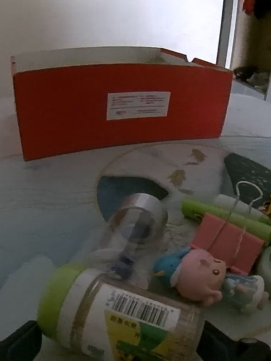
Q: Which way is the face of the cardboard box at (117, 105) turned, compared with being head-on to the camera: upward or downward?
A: Down
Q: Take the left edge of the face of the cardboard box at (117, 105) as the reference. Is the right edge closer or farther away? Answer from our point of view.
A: Farther away
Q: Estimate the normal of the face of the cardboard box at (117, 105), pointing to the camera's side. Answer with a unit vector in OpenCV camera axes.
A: (0.38, 0.57, -0.73)
